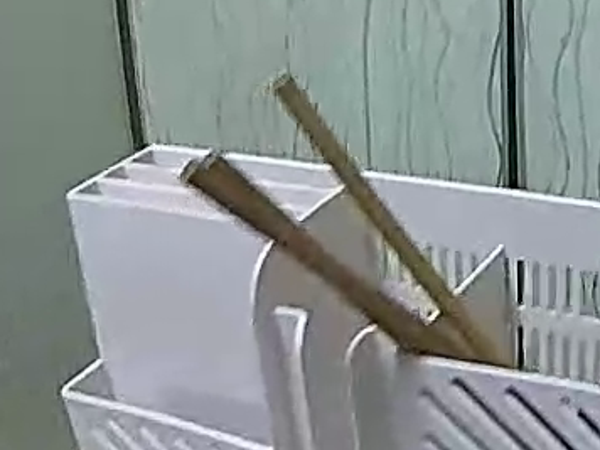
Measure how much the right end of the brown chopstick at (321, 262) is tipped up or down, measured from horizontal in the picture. Down by 38°
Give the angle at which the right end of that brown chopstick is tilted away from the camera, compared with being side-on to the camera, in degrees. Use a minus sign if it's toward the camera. 24
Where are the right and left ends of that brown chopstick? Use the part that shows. (452, 363) and (192, 158)
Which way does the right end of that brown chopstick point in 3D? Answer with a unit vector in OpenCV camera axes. x=0.73, y=0.58, z=0.36
